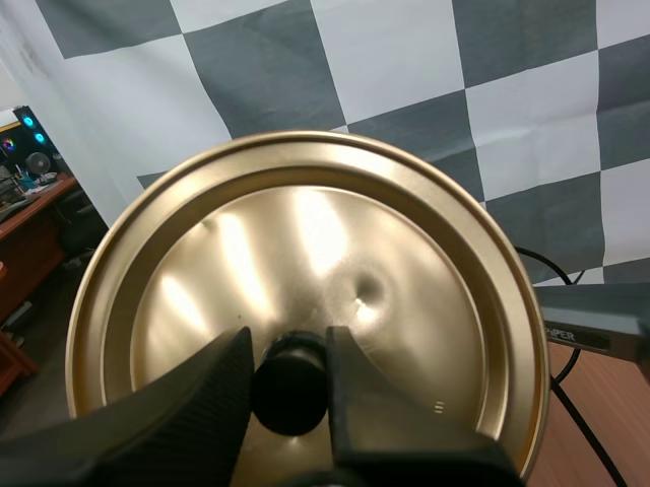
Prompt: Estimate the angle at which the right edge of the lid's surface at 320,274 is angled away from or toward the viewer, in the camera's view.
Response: Toward by 4°.

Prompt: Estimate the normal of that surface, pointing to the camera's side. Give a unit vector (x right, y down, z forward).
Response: (-0.06, -0.06, -1.00)

